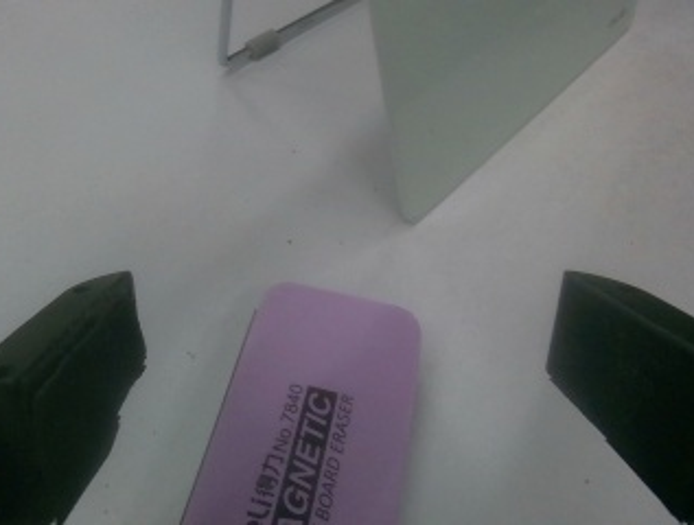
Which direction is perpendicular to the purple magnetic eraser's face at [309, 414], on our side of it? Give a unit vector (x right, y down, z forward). [0.12, -0.54, -0.83]
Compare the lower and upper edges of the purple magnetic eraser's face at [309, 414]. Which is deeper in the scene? upper
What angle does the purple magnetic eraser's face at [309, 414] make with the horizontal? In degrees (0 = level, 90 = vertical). 2 deg
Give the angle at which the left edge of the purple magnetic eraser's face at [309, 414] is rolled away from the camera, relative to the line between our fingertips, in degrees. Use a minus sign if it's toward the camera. -2
